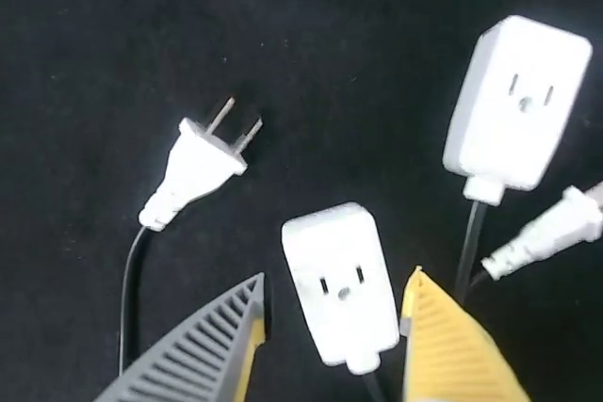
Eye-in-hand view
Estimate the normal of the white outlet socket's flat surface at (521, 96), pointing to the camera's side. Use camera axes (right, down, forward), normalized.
(0.00, 0.06, -1.00)

